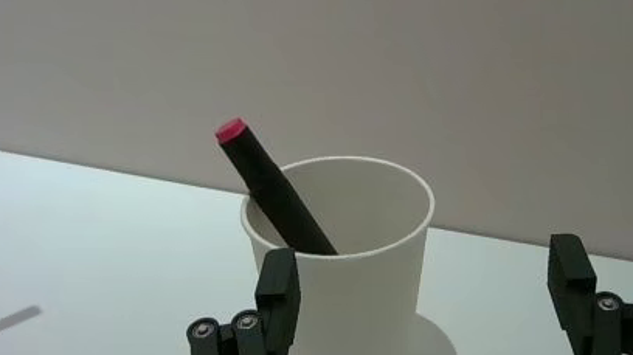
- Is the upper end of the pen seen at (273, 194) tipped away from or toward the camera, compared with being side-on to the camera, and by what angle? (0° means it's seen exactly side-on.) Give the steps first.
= Ends: upper (224, 124); lower (322, 263)
Axis, lower to upper (right, down, forward): (-0.54, -0.79, -0.27)
Result: 15 degrees toward.
